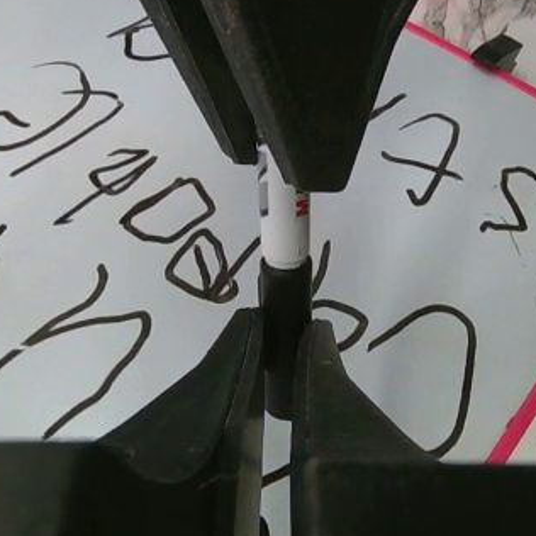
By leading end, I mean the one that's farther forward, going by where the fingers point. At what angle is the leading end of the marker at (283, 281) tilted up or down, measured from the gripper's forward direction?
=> up by 69 deg
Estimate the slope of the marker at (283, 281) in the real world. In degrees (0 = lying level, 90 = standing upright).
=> 38 deg
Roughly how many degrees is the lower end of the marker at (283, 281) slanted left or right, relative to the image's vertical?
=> 0 deg
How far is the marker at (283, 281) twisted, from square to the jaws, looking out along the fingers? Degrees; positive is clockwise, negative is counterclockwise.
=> 1
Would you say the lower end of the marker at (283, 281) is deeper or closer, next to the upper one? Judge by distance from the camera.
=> deeper
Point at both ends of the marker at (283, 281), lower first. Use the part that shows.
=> (283, 419) and (283, 144)
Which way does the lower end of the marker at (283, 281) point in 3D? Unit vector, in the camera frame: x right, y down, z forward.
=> [0.01, 0.87, 0.50]
